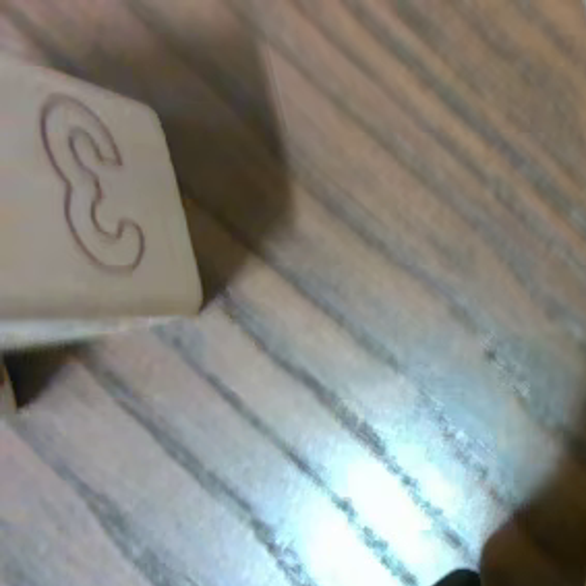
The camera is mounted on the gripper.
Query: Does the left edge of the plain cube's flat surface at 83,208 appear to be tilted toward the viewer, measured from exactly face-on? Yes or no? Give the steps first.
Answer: Normal (right, down, forward): x=0.85, y=-0.18, z=-0.49
Result: yes
